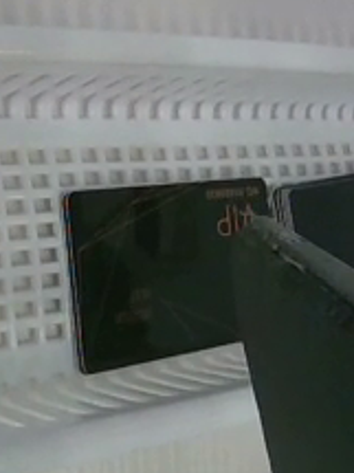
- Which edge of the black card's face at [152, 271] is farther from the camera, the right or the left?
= The right edge
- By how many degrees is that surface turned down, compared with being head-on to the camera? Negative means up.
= -1
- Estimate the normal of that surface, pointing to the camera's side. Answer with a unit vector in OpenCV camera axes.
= (0.67, -0.05, -0.74)
